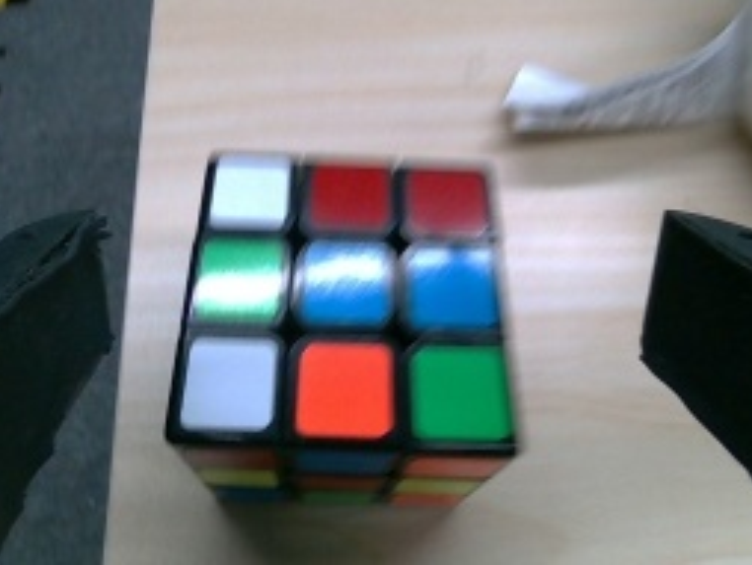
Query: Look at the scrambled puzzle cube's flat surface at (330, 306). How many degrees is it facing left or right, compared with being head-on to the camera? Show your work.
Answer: Normal (right, down, forward): (0.08, -0.43, -0.90)
Result: Right by 1°
